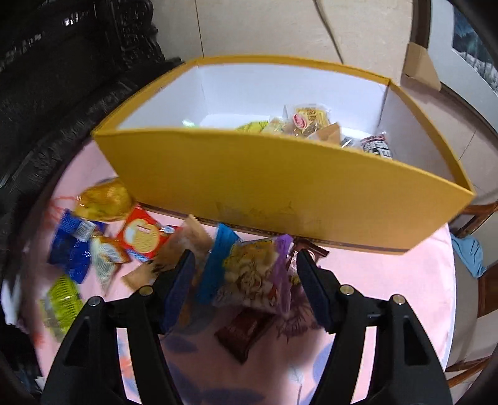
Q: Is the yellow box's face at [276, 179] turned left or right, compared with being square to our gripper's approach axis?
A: Left
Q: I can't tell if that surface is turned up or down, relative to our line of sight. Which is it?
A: Down
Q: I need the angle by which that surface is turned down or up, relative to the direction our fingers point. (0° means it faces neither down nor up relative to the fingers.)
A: Down by 41°
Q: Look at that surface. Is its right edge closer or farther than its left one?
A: Closer
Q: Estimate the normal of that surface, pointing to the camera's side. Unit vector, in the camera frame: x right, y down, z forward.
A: [-0.23, 0.80, -0.55]
